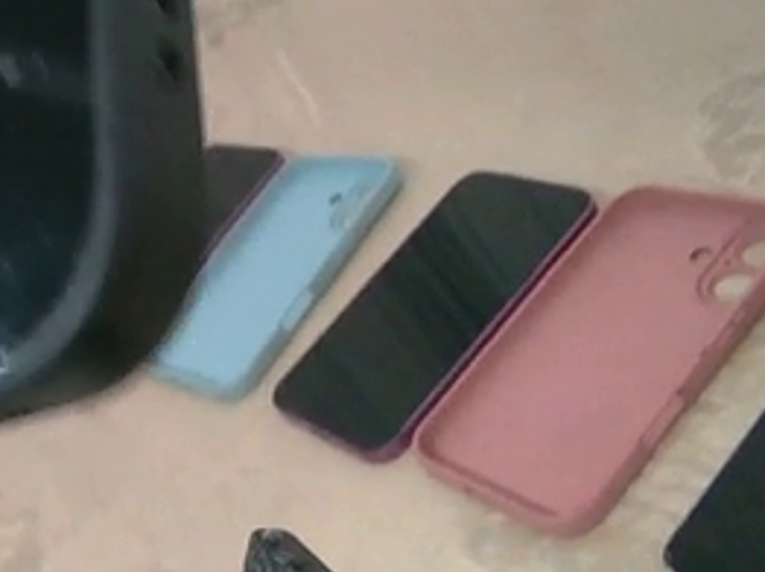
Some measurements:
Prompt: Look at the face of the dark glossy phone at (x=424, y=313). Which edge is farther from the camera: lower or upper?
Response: the upper edge

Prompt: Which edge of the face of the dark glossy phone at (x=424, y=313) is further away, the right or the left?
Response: the left edge

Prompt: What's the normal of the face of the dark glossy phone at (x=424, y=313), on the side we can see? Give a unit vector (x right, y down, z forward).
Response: x=-0.41, y=-0.66, z=-0.63

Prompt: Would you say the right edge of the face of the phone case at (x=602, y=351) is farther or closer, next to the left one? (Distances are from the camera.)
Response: closer

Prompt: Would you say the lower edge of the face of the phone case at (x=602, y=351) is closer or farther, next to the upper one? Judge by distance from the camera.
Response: closer

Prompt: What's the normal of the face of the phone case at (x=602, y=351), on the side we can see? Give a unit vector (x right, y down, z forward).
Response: x=-0.38, y=-0.66, z=-0.64

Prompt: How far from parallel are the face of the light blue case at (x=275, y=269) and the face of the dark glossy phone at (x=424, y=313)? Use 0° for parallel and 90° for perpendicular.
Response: 1 degree

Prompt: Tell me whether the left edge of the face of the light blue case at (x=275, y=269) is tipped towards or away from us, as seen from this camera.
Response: away from us

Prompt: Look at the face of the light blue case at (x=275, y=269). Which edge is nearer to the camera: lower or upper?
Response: the lower edge

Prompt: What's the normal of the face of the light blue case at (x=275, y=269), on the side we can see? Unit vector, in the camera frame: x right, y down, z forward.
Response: x=-0.40, y=-0.67, z=-0.62

